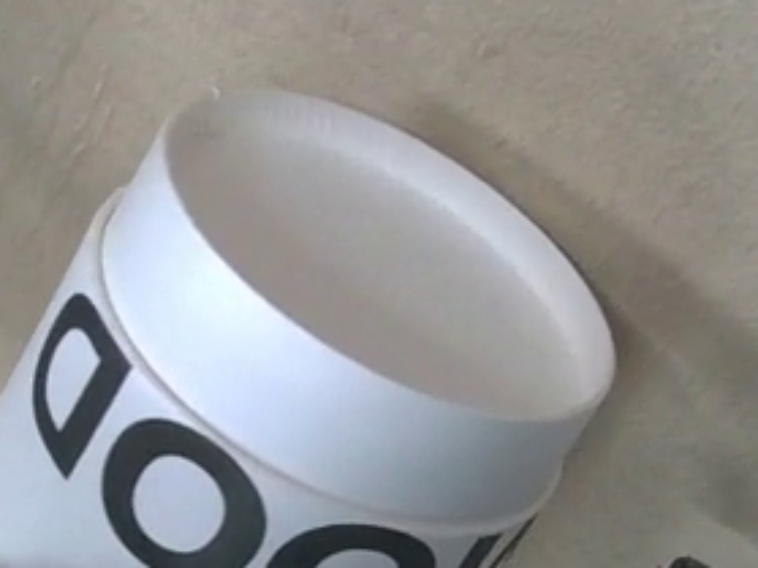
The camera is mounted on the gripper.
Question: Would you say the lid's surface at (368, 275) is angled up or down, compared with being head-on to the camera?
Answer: Up

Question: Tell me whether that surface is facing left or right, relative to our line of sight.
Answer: Right

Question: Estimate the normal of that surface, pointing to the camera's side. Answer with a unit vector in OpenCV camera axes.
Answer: x=0.50, y=-0.71, z=-0.50

